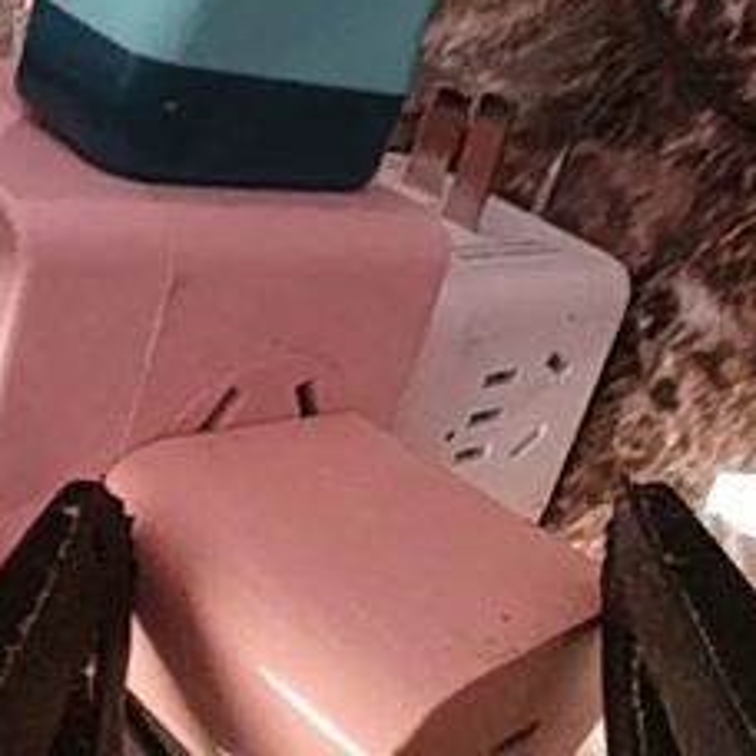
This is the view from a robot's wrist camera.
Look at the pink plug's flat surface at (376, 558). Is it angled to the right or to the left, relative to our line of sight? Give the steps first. Normal (right, down, forward): [0.18, -0.87, -0.46]
Result: Right
